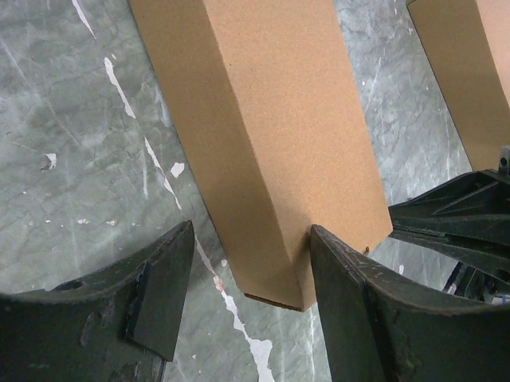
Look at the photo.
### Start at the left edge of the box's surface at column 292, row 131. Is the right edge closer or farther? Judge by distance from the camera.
farther

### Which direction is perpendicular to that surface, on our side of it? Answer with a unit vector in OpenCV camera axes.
[0.60, -0.07, -0.80]

